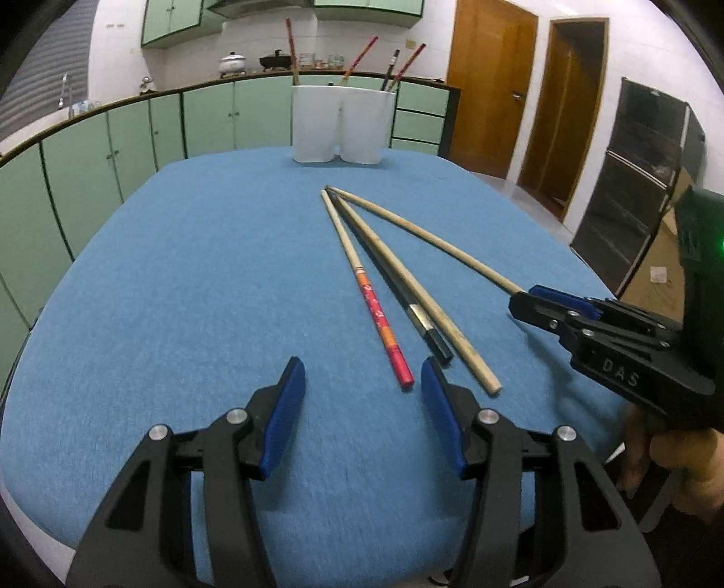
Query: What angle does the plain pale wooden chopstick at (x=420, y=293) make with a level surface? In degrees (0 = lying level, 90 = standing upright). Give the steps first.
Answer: Ends: lower (x=498, y=392); upper (x=337, y=198)
Axis, upper to lower (right, down, forward): (0.40, 0.63, -0.66)
Up: (0.10, -0.74, -0.67)
Result: 1°
